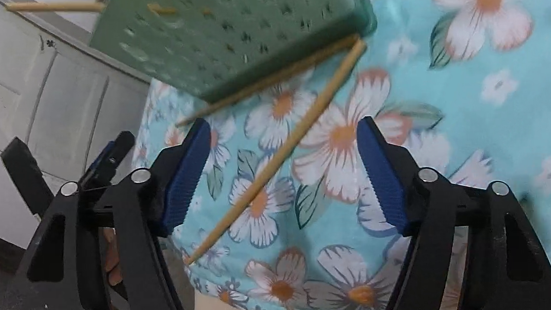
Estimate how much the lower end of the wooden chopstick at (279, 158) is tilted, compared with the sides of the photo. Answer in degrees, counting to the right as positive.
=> -38
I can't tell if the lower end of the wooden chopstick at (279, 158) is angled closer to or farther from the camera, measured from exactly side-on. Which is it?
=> farther from the camera
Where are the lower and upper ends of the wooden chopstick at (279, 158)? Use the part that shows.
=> (187, 264) and (364, 41)
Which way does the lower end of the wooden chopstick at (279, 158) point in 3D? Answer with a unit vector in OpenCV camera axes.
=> x=-0.56, y=0.74, z=0.37
